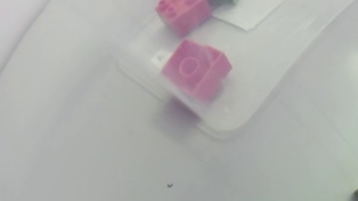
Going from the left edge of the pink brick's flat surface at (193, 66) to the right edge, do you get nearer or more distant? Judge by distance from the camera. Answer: Nearer.
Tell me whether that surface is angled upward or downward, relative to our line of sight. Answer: Upward.
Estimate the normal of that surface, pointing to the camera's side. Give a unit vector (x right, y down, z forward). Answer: (-0.39, -0.45, -0.80)
